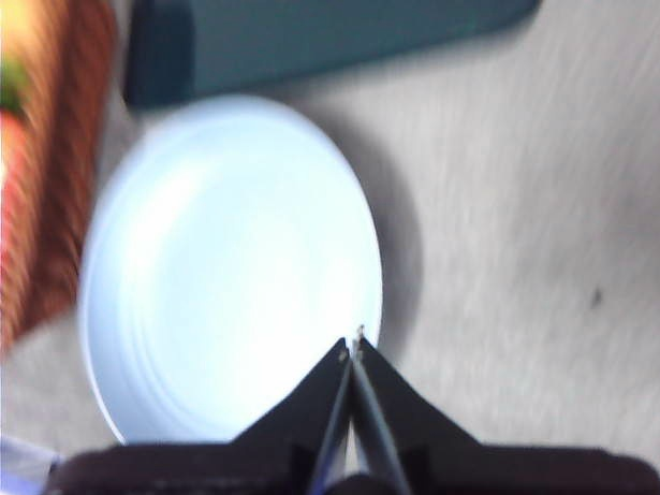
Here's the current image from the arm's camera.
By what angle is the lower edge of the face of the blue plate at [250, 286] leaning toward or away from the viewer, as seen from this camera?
4° toward
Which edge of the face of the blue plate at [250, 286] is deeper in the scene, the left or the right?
Left
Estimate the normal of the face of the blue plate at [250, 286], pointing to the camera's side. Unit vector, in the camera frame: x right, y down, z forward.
[-0.52, -0.12, -0.85]
